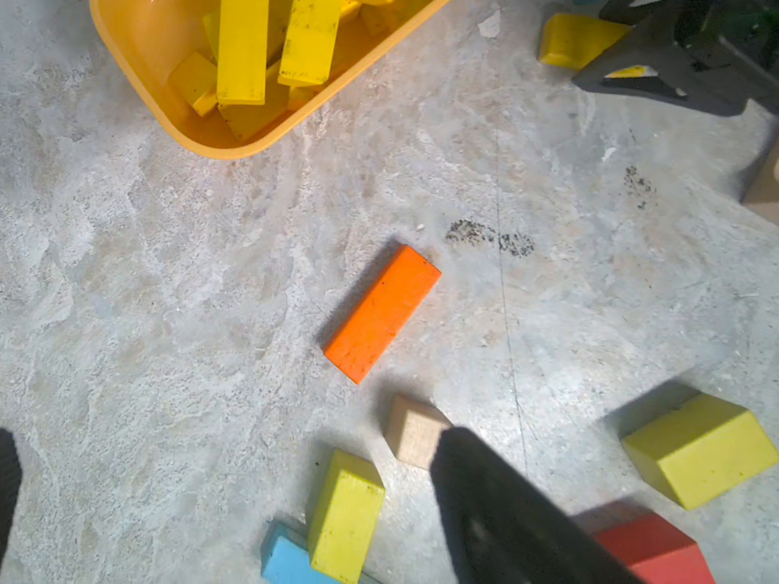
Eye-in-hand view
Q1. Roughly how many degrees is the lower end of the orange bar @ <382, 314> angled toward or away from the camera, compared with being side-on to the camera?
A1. 1° toward the camera

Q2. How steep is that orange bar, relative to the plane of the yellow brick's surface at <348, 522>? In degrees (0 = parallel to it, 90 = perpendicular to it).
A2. 0°

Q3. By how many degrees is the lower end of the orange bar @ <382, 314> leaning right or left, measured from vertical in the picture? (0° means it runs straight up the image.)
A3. 37° left

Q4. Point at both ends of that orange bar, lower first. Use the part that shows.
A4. <340, 370> and <424, 258>

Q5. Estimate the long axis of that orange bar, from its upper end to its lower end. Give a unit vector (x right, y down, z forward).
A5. [-0.62, 0.78, -0.05]

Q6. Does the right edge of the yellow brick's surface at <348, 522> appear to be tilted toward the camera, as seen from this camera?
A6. no

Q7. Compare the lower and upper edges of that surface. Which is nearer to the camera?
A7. the upper edge

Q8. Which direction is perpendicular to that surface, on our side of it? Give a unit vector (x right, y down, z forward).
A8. [0.24, 0.11, -0.96]

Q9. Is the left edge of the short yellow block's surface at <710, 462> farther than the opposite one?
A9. no

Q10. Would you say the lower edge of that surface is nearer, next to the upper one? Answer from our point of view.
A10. no

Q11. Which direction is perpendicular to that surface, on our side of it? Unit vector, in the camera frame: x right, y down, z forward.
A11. [0.25, 0.11, -0.96]

